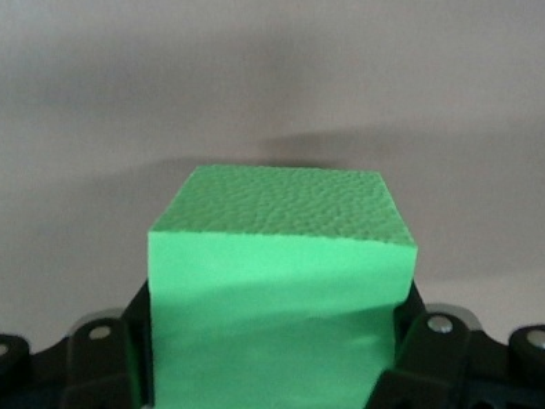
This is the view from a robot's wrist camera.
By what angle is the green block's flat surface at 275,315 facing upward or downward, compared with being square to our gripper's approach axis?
down by 3 degrees

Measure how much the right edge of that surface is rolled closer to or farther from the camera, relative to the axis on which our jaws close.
farther by 1 degree

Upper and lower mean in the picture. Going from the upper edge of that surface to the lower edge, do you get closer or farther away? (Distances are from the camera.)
farther away

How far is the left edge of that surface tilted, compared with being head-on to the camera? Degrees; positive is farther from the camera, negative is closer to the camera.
2

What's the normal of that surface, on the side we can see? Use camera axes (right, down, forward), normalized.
(-0.04, 0.39, -0.92)

